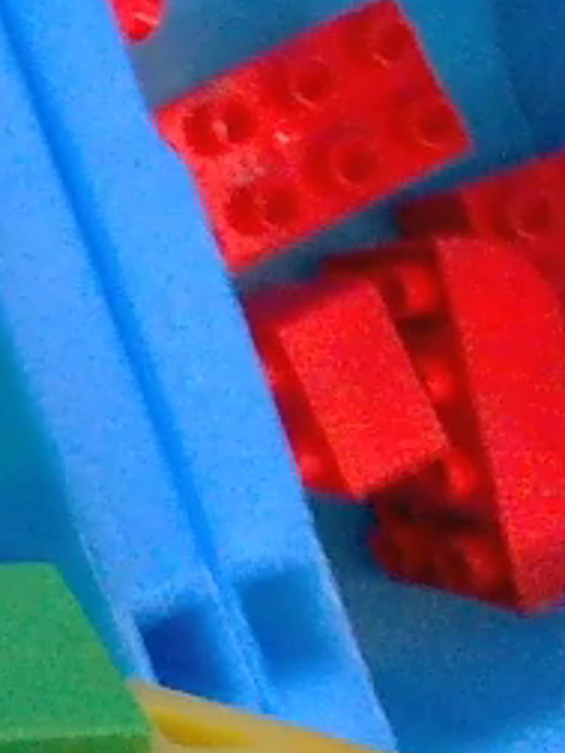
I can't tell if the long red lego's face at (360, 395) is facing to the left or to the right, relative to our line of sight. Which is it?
To the right.
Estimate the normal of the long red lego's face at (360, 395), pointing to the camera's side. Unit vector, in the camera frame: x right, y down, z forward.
x=0.52, y=0.04, z=-0.85
